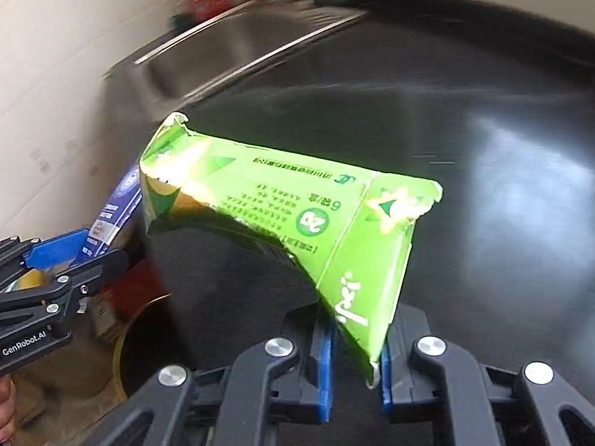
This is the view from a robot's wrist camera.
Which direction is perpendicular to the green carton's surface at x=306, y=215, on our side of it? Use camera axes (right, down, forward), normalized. x=-0.25, y=-0.59, z=-0.77
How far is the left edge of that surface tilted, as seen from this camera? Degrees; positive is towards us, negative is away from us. -17
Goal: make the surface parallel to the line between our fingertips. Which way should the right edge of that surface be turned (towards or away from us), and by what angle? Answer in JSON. {"turn": "away", "degrees": 7}
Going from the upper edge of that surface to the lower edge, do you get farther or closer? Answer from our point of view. closer
